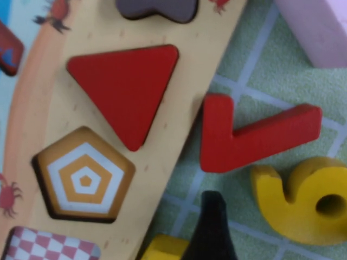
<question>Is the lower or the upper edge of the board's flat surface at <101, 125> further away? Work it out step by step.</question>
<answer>Normal (right, down, forward): (-0.06, 0.18, -0.98)
Result: Lower</answer>
